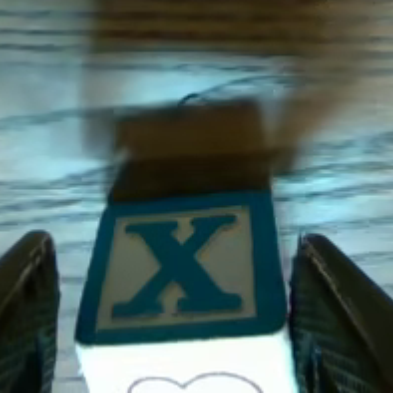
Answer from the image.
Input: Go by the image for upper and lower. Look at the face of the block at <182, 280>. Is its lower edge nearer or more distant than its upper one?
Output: nearer
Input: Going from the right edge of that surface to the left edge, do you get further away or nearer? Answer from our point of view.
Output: further away
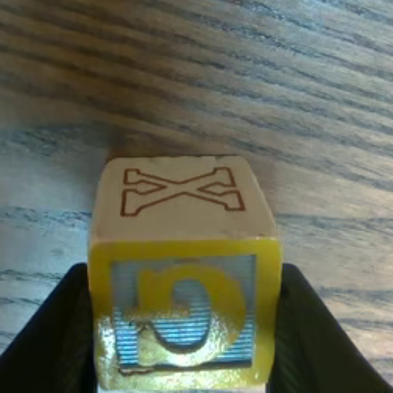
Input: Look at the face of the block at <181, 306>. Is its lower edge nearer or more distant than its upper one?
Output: more distant
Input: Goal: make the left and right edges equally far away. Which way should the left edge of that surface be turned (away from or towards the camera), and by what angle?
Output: turn it away from the camera by 4 degrees
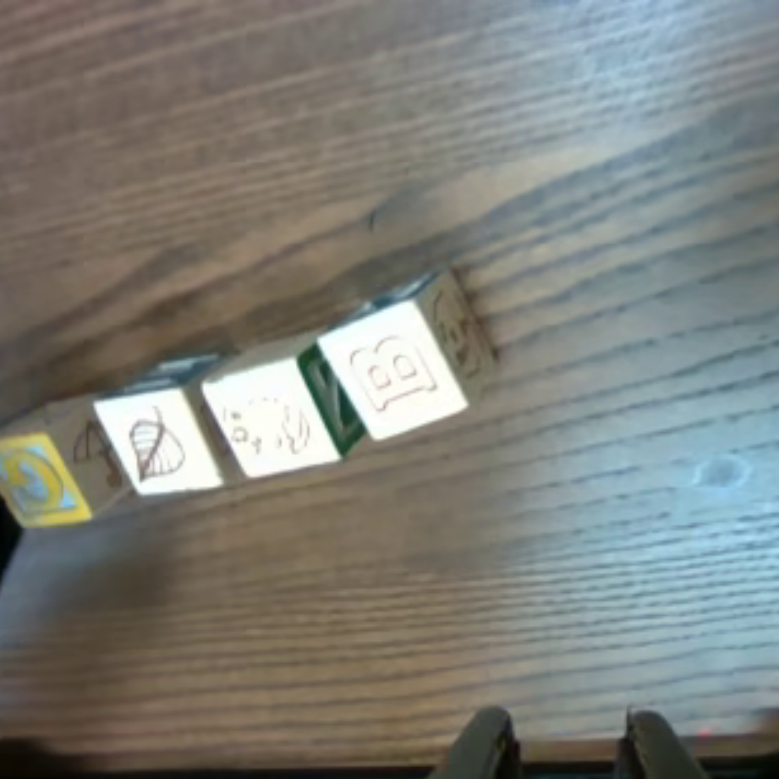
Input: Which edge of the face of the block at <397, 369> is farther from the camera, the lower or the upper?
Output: the lower edge
